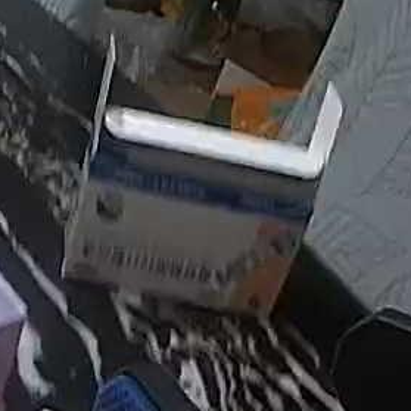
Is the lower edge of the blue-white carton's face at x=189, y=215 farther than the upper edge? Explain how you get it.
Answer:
Normal (right, down, forward): x=0.08, y=0.53, z=-0.84
Result: yes
